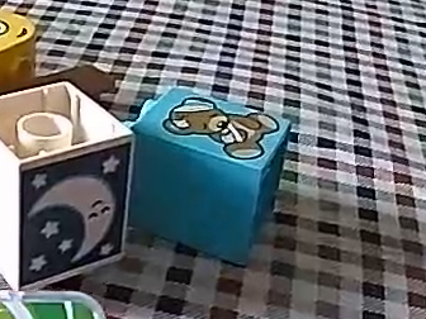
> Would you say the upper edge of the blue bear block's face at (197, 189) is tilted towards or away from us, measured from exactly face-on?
Towards us.
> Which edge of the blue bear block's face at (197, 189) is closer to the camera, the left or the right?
The right edge.
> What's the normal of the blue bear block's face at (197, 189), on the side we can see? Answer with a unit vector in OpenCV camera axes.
(-0.34, 0.39, -0.86)
